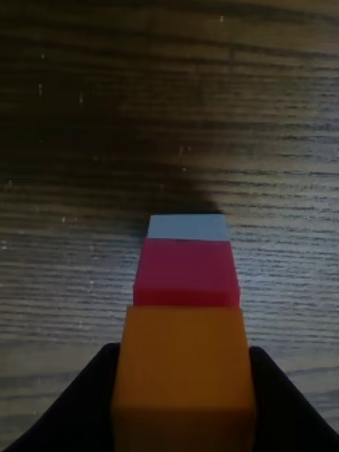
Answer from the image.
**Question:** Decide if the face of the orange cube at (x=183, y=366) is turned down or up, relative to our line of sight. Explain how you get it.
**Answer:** Normal (right, down, forward): x=-0.01, y=-0.78, z=-0.63
Result: Up.

